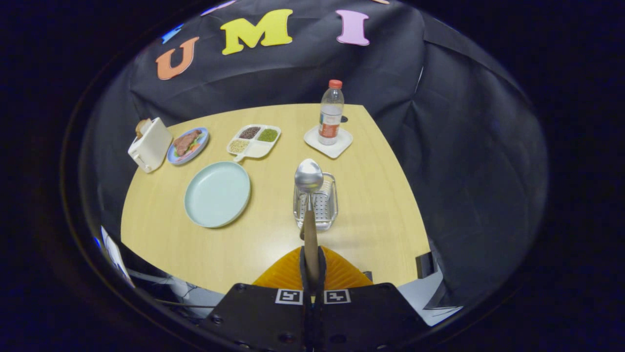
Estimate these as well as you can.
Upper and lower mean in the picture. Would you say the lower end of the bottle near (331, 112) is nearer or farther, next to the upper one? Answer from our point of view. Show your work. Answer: Ends: lower (326, 145); upper (335, 79)
Axis, upper to lower (right, down, forward): x=-0.04, y=0.67, z=0.74
Result: farther
